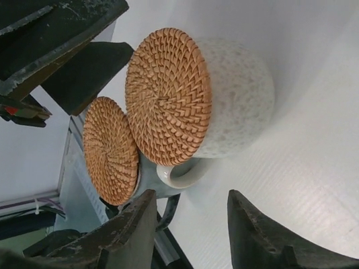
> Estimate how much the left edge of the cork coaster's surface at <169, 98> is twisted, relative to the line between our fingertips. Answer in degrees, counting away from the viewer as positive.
47
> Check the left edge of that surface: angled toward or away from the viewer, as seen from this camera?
Away
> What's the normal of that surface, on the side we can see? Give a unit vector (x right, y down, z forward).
x=-0.77, y=0.08, z=-0.64
